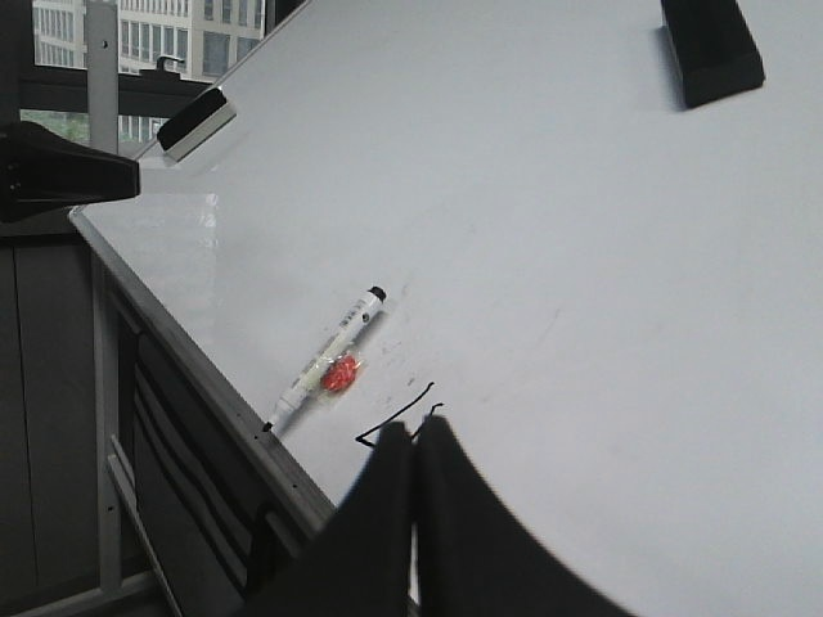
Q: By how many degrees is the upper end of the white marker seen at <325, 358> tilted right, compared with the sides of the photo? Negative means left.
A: 39
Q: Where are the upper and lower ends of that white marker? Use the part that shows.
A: <381, 288> and <265, 432>
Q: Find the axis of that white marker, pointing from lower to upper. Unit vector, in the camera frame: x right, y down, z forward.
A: (0.60, -0.77, 0.21)
